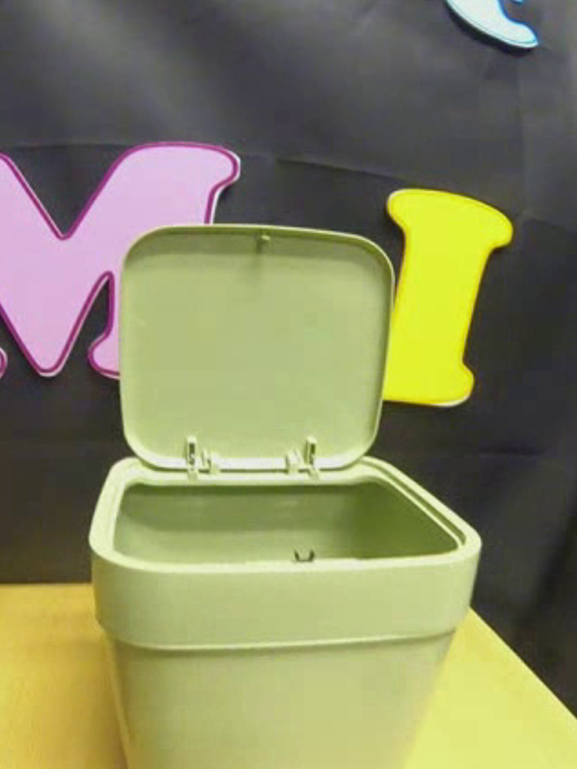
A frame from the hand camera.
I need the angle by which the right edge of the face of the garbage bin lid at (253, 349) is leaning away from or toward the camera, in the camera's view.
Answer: Away from the camera by 9°.
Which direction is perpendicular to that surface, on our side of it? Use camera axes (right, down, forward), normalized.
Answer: [0.20, 0.17, -0.96]
